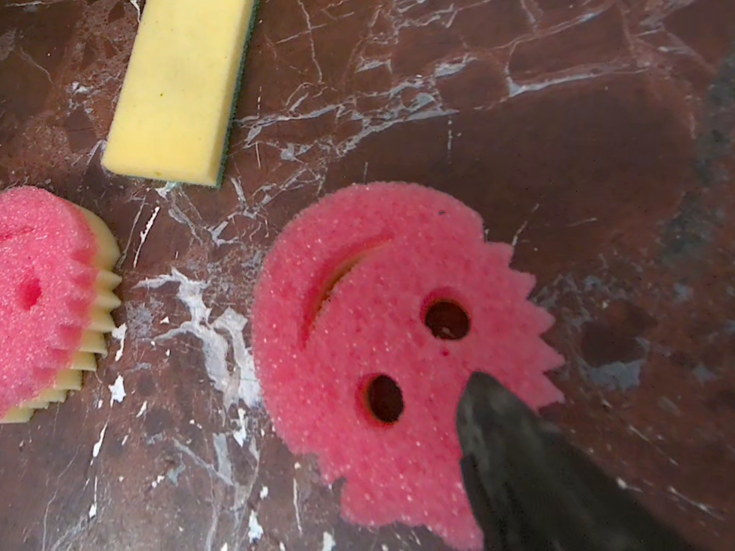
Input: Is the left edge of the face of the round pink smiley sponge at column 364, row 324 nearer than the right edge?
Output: no
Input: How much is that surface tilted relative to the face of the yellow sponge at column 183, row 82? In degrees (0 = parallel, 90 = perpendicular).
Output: 1°
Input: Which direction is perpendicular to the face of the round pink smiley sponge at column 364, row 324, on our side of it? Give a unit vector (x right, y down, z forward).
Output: (-0.16, -0.15, -0.98)
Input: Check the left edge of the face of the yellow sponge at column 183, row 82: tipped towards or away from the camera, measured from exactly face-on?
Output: away
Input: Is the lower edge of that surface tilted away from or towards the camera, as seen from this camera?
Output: towards
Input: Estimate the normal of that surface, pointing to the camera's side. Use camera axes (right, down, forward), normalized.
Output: (-0.15, -0.13, -0.98)
